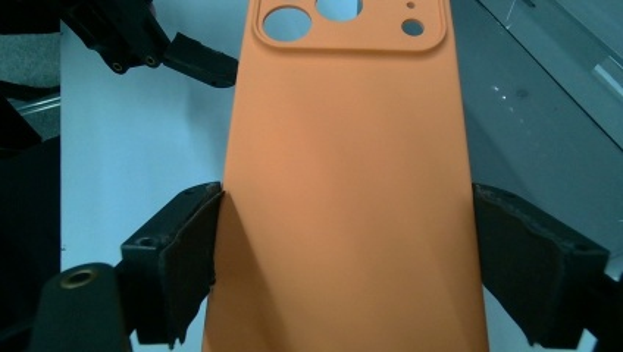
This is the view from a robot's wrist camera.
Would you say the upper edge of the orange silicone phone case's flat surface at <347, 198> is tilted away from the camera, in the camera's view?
yes
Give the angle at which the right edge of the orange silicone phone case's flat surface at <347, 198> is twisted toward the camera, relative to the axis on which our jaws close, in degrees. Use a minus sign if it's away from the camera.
3
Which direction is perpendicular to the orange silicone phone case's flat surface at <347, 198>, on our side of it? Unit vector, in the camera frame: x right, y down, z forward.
(-0.04, -0.23, -0.97)
